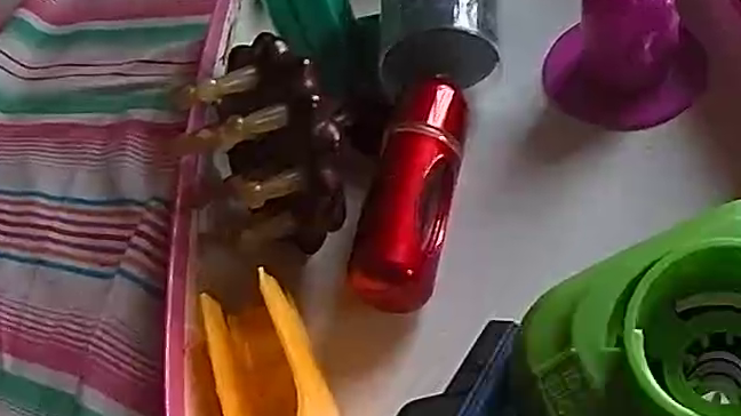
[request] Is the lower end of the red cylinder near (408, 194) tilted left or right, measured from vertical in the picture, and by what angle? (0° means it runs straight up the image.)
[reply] left by 14 degrees
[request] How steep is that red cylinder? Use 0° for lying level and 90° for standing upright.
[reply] 6 degrees
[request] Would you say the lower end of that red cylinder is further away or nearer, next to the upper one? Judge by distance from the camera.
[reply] nearer
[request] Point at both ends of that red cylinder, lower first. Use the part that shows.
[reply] (382, 310) and (440, 79)
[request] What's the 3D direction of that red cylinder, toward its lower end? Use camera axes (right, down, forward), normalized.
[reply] [-0.25, 0.87, -0.42]
